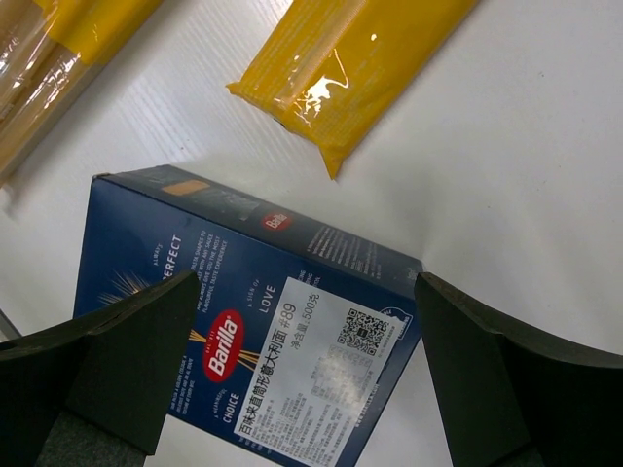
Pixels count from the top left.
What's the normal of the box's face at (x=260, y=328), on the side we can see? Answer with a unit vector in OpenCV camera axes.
x=-0.19, y=0.27, z=-0.94
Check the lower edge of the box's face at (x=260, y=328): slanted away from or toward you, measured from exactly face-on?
away from me
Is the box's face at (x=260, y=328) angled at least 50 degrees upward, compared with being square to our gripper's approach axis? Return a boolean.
false
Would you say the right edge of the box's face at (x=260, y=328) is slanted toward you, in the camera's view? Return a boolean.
true
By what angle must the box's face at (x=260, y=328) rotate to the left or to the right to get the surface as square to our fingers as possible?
turn it to the right by 11 degrees
